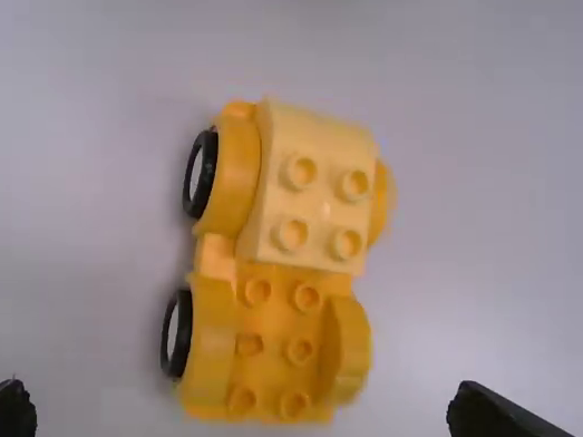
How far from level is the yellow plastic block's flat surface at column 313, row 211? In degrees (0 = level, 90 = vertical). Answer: 4 degrees
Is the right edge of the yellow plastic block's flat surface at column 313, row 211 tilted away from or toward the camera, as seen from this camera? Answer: Away
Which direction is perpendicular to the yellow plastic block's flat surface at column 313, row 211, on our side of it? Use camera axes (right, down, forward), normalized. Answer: [0.49, -0.01, -0.87]
